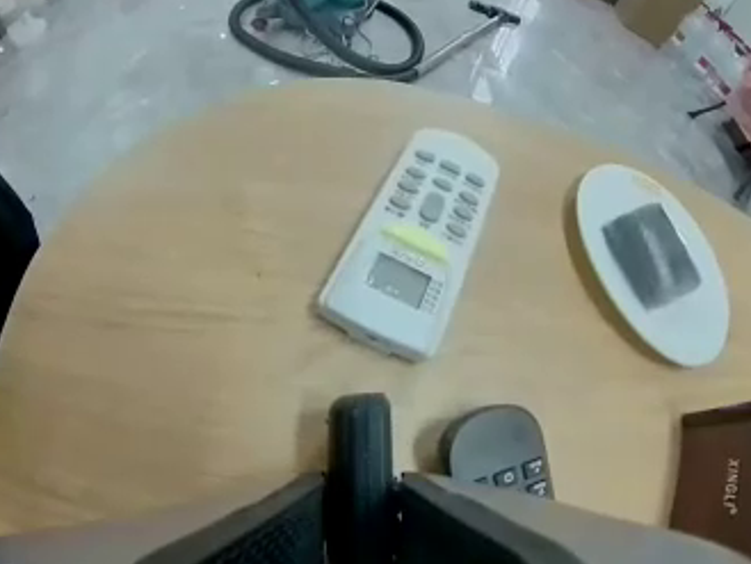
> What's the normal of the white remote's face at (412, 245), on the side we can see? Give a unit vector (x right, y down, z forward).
x=0.17, y=-0.41, z=-0.90
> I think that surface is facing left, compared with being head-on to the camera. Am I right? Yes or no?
No.
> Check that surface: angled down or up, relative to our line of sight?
Up.
